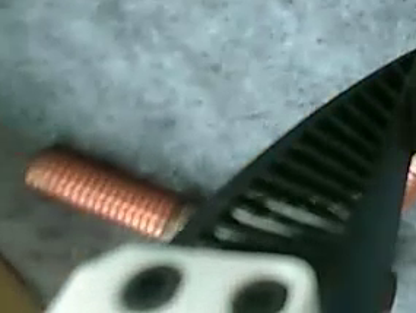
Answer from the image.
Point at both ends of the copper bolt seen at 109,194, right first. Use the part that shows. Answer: 184,225 and 31,160
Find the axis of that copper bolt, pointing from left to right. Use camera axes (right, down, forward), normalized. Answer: [0.90, 0.43, -0.07]
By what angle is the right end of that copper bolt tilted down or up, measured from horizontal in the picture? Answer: 23 deg down
